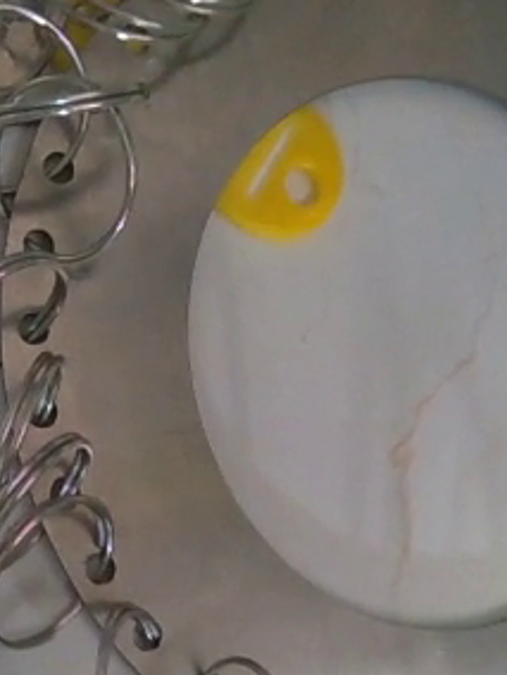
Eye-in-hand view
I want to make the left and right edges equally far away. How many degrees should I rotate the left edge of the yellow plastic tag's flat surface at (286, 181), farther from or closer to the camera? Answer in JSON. {"turn": "farther", "degrees": 29}
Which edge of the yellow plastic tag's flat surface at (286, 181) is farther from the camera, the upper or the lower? upper
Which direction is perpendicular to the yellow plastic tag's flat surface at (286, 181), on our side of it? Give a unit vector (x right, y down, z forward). x=0.43, y=-0.23, z=-0.87
